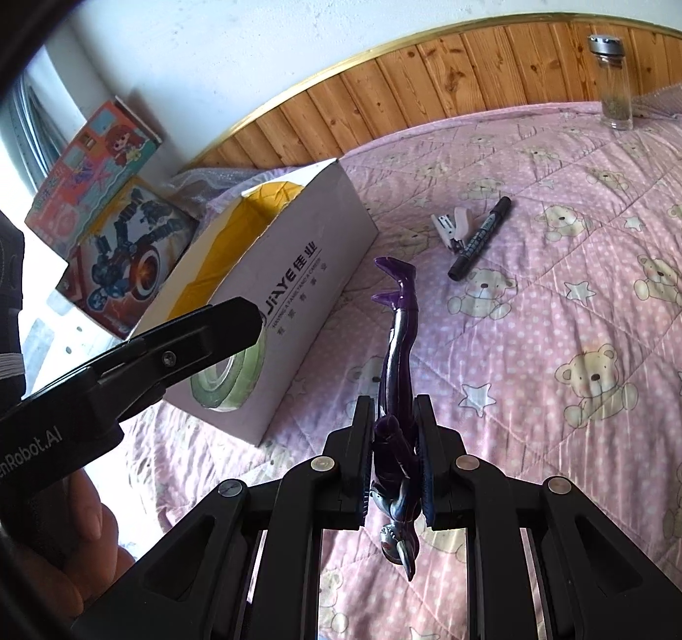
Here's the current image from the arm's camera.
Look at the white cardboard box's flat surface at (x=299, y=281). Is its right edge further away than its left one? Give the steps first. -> Normal (right, down, forward): [0.74, 0.13, -0.66]
Result: Yes
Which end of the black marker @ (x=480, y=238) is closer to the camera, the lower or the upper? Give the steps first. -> Ends: upper (x=508, y=197); lower (x=452, y=280)
Axis, lower to upper (right, down, forward): [0.61, -0.77, 0.18]
Result: The lower end
